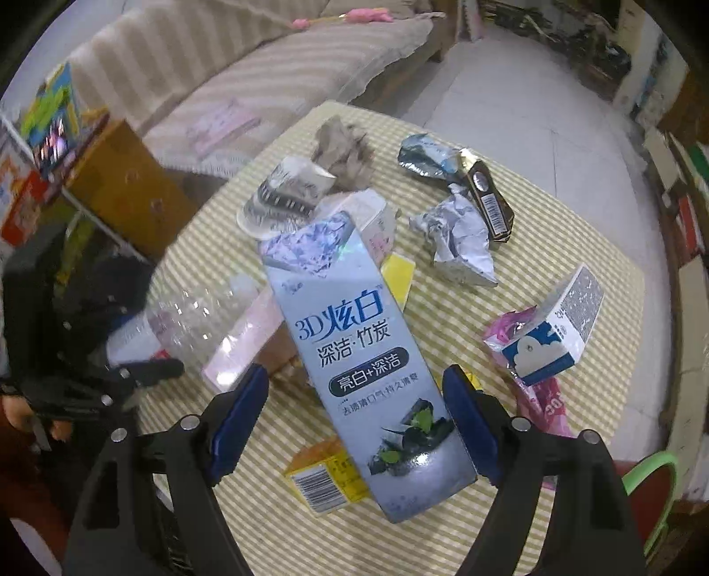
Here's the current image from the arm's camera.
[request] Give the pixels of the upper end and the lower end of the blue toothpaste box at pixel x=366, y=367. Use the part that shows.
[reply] x=302, y=223 and x=432, y=506
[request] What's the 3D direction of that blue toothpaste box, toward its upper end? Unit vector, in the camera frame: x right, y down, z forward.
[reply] [-0.41, -0.89, 0.18]
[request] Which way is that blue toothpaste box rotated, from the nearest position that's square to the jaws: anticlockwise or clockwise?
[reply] Anticlockwise
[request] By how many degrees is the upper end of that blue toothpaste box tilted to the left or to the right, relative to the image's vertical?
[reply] 25° left
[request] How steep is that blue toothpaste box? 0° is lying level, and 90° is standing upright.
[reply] 12°
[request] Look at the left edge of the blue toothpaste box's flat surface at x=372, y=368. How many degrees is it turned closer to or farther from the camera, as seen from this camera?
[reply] 8° closer
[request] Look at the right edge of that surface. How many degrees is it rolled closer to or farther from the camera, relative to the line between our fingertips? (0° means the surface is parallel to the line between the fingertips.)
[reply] 4° farther
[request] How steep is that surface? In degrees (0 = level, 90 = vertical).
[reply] 13°
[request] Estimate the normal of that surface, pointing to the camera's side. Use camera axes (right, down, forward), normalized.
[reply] [0.07, -0.22, -0.97]
